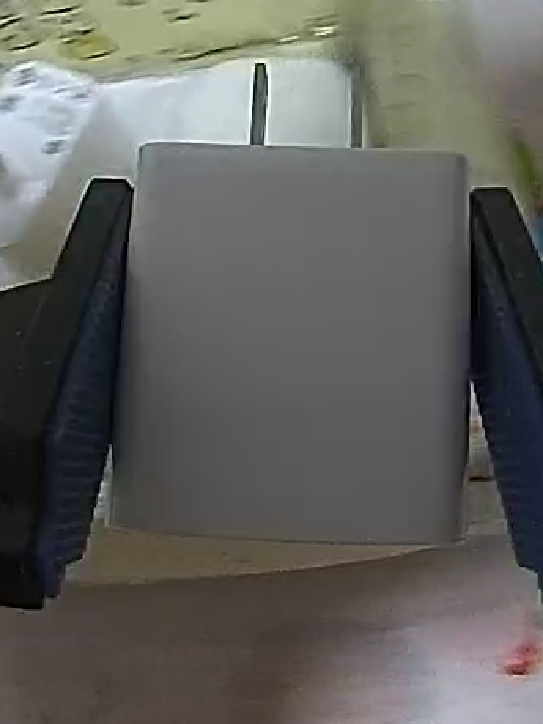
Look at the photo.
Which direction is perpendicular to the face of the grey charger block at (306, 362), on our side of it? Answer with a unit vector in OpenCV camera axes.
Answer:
x=-0.12, y=-0.03, z=-0.99
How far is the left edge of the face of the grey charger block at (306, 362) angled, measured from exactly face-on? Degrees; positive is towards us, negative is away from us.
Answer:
-5
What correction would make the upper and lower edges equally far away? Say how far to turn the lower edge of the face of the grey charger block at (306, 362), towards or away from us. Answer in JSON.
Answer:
{"turn": "away", "degrees": 1}
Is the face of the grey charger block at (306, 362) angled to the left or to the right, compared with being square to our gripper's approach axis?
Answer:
Left
